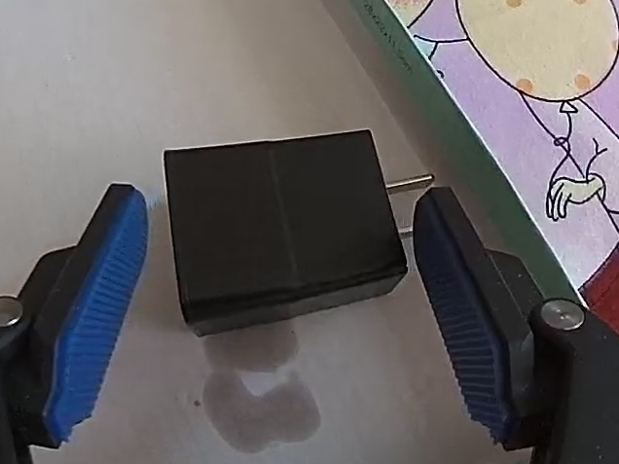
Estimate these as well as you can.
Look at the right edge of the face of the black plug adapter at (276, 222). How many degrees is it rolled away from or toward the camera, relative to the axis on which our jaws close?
Away by 2 degrees.
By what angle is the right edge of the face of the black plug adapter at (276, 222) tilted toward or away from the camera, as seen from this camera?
Away by 2 degrees.
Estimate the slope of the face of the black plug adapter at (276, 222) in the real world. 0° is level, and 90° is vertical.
6 degrees.
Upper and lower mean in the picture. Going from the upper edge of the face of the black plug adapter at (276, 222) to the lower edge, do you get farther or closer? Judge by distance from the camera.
Closer.
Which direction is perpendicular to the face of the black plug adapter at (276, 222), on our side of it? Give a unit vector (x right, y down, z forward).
x=0.09, y=-0.30, z=-0.95
